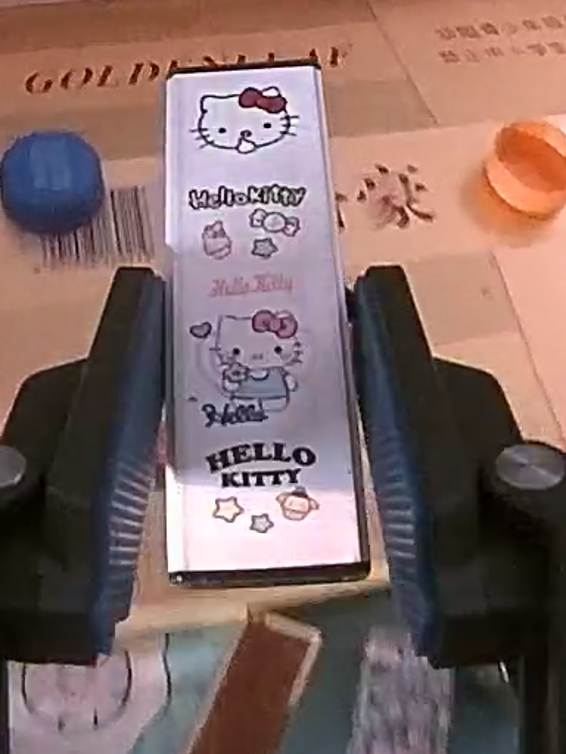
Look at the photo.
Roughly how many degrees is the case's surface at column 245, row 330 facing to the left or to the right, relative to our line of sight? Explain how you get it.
Normal (right, down, forward): [0.06, -0.29, -0.96]
Result: right by 1 degree
